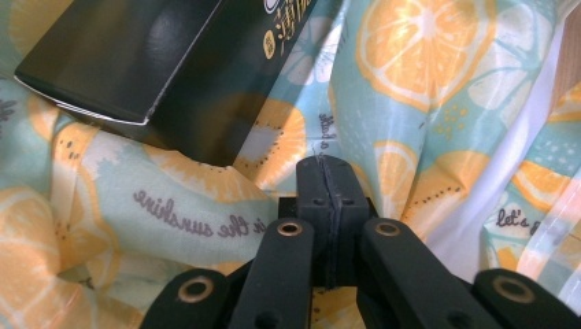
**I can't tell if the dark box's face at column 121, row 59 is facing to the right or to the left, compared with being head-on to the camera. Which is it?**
To the left

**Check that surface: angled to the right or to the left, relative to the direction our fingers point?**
To the left

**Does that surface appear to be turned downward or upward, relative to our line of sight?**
Upward

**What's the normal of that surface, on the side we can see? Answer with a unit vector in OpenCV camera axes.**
(-0.12, -0.34, -0.93)

